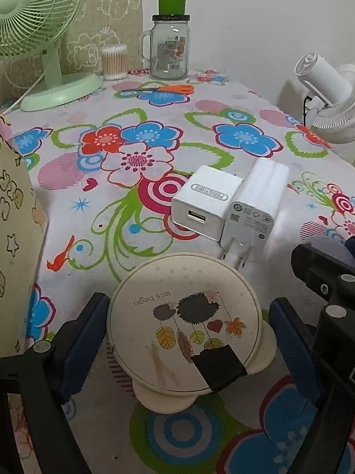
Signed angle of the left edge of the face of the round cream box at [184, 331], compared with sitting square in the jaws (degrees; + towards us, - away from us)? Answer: 0
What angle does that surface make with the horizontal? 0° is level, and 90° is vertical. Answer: 2°
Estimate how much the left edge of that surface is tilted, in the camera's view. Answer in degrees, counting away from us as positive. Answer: 0
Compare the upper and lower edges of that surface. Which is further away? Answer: upper
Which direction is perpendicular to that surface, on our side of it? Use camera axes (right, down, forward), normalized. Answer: x=-0.02, y=-0.62, z=-0.78
